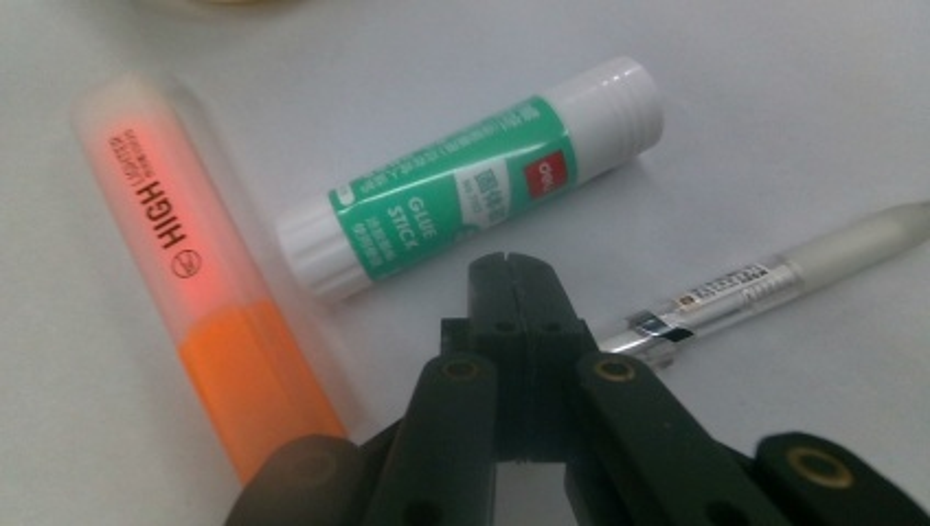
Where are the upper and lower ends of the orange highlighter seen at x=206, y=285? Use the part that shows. x=100, y=81 and x=299, y=462
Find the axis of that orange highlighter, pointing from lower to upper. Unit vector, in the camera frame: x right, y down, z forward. [-0.55, -0.80, 0.23]
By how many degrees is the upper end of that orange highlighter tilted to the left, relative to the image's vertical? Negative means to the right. 28
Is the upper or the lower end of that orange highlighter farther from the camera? The upper end.
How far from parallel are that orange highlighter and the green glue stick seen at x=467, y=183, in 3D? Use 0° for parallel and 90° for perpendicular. 82 degrees.
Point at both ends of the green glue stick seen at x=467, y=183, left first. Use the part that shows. x=289, y=265 and x=657, y=96
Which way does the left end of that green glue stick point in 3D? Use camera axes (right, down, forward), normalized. [-0.90, 0.43, -0.09]
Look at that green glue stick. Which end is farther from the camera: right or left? The right end.
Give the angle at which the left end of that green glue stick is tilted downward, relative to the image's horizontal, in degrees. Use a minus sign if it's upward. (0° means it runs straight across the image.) 25
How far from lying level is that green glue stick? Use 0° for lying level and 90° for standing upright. 1 degree.
